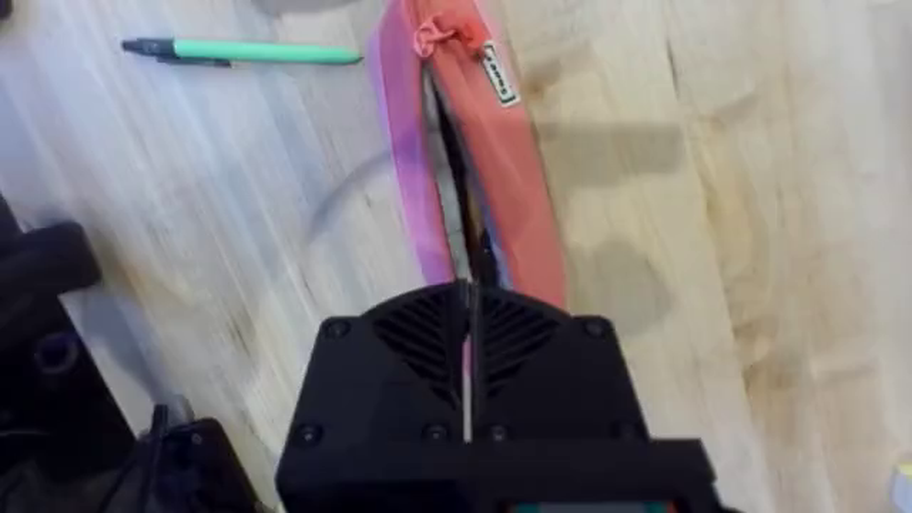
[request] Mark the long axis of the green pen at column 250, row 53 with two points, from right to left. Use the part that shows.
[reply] column 361, row 55 and column 123, row 50
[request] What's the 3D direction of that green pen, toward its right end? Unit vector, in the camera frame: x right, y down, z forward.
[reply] [1.00, 0.03, -0.02]
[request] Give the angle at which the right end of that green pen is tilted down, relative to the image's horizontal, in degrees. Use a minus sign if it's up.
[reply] 1
